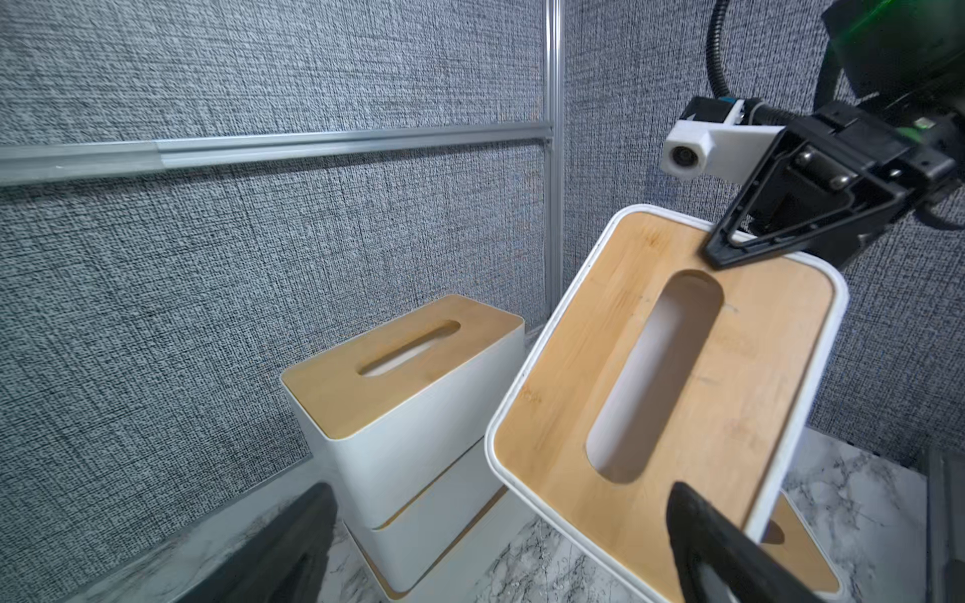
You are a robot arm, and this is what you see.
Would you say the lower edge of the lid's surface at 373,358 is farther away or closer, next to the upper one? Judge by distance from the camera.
Closer
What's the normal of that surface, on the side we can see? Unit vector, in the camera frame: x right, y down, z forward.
(-0.09, -0.90, -0.44)
